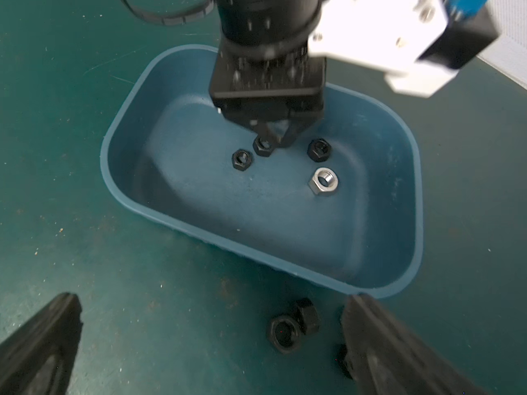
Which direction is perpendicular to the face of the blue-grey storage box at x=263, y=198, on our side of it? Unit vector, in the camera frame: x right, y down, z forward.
[0.26, -0.36, -0.89]
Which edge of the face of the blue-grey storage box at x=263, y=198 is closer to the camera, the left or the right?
the left edge
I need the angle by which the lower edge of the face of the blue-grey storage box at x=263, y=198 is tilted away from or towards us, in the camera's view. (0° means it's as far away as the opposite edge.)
22° towards us
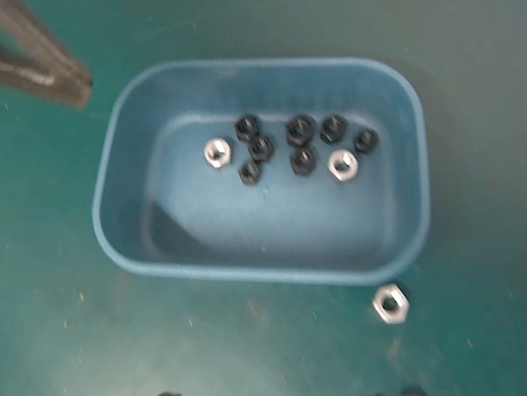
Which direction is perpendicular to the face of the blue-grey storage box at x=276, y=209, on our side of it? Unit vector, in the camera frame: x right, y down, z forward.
[-0.07, -0.35, -0.93]
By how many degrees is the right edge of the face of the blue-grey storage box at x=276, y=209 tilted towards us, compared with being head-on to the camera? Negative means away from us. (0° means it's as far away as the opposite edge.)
3
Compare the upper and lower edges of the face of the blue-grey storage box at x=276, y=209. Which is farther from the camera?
the upper edge
